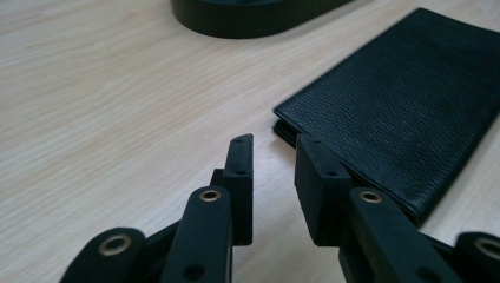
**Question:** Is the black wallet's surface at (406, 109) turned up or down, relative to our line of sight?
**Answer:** up

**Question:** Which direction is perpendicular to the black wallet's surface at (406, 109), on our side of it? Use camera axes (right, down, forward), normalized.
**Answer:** [-0.01, -0.60, -0.80]

